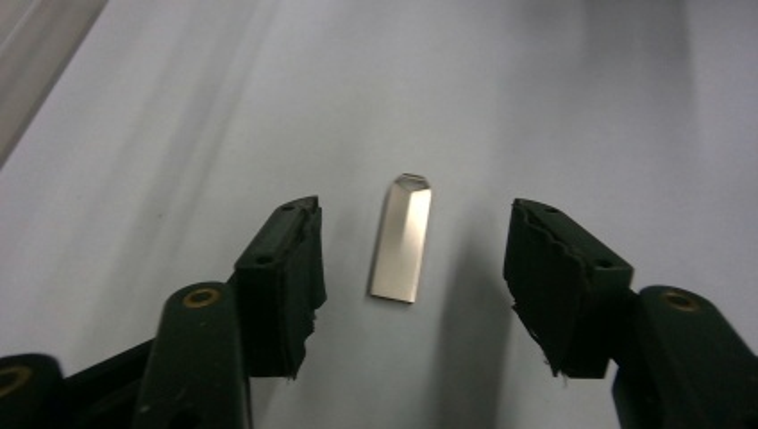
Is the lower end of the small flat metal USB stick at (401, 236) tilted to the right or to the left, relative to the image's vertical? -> Left
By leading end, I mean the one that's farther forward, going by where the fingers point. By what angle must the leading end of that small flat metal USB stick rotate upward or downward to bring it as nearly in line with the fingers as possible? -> Turn it down by 50 degrees
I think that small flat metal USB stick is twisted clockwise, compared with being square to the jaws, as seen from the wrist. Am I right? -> Yes
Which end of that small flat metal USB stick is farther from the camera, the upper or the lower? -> Upper
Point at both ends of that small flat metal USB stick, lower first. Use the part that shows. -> (389, 299) and (413, 174)
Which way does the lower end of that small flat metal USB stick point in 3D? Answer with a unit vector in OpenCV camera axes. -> [-0.20, 0.90, -0.38]
